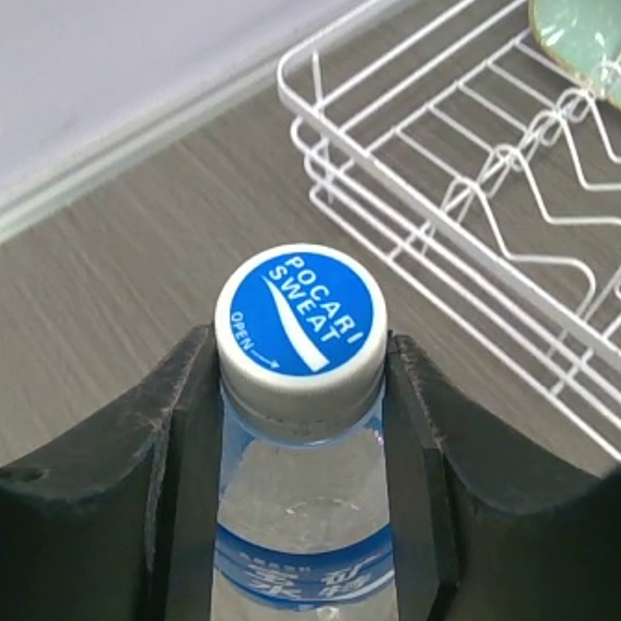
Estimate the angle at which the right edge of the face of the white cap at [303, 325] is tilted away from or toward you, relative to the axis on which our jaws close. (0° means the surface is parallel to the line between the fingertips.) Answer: Away by 1 degree.
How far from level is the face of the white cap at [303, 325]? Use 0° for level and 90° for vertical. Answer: 3 degrees.
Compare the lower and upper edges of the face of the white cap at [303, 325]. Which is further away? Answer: Upper.
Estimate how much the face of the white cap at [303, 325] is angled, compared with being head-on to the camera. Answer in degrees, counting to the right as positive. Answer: 0
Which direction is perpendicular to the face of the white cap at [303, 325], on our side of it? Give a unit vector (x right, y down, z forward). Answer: (0.02, -0.50, -0.87)
